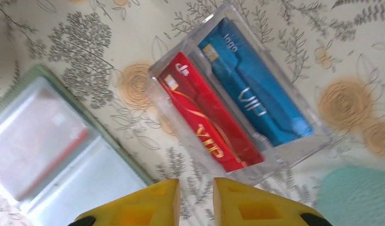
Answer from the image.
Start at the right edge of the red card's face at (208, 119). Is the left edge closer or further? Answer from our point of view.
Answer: Further
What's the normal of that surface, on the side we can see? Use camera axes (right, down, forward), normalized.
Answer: x=-0.60, y=0.47, z=-0.65
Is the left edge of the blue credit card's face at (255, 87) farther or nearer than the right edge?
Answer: Farther
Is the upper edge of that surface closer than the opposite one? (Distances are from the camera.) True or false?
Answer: True
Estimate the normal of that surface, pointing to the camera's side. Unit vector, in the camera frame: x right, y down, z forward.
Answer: x=-0.59, y=0.46, z=-0.66
